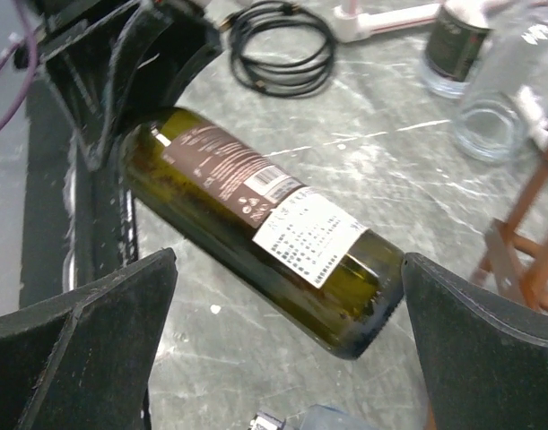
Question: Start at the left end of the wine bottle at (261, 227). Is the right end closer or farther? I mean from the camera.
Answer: closer

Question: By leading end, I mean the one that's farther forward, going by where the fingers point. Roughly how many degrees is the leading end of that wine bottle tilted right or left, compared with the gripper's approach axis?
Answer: left by 52°

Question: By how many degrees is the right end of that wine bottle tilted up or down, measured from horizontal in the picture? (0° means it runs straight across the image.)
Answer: down by 38°

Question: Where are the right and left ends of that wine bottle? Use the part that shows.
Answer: (384, 324) and (134, 125)

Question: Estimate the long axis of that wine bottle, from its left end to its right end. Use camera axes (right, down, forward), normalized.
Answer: x=0.75, y=0.58, z=-0.32

